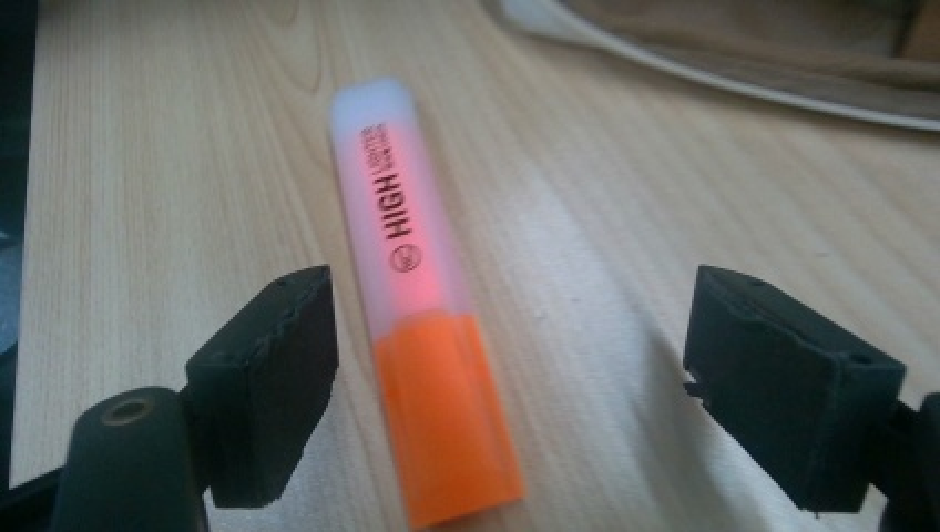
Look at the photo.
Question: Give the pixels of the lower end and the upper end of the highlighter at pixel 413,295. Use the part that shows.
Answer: 469,514 and 359,83

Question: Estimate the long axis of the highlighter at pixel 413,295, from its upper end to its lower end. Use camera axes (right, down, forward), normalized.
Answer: x=0.28, y=0.87, z=-0.40

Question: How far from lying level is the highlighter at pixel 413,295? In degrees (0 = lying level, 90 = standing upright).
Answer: 3°

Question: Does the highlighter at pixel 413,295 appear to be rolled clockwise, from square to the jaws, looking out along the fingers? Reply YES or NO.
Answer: NO

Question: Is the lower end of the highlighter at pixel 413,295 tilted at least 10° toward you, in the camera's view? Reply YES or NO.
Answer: YES

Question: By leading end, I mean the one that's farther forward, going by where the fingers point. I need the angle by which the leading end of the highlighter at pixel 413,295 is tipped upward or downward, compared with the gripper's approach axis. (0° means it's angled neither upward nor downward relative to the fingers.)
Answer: 47° upward

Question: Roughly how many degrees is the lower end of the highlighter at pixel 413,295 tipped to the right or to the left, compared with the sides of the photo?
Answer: 14° to the right

